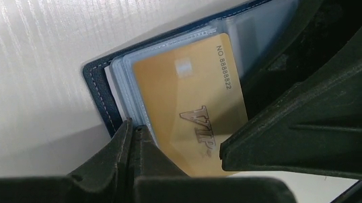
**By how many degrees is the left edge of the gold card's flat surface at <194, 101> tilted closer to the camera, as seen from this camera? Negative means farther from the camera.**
16

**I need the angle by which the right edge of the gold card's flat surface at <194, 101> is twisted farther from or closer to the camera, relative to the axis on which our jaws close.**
Farther by 7 degrees.

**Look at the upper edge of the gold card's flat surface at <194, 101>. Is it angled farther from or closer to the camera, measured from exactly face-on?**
Closer.

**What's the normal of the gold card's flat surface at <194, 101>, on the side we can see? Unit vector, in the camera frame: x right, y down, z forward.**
[0.23, 0.22, -0.95]

